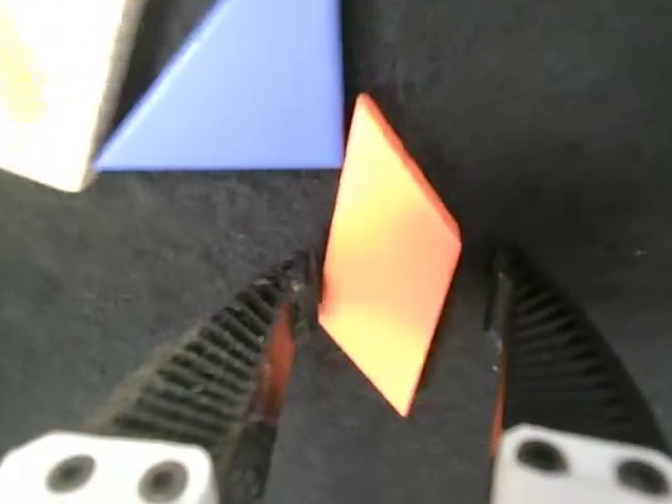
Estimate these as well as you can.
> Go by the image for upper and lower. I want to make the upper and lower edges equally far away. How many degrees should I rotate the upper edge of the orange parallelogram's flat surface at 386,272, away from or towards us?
Turn it away from us by 35°.
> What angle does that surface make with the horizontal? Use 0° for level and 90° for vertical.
4°.
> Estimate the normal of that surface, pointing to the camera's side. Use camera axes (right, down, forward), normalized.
x=-0.14, y=0.54, z=-0.83
